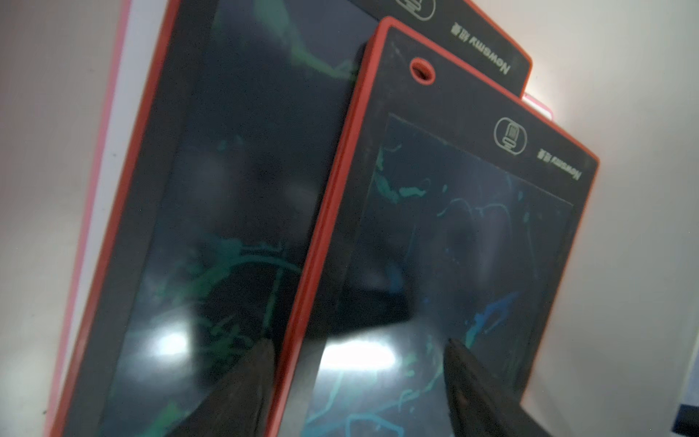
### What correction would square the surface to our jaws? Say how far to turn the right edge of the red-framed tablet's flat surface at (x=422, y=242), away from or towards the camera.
Turn it towards the camera by 21 deg

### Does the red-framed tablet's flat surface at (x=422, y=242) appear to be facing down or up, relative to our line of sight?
Down

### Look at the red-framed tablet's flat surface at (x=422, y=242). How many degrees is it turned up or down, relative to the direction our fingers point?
Up by 18 deg

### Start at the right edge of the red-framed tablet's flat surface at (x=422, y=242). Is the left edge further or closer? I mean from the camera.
Closer

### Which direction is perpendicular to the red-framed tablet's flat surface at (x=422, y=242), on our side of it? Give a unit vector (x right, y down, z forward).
(0.35, 0.16, -0.92)

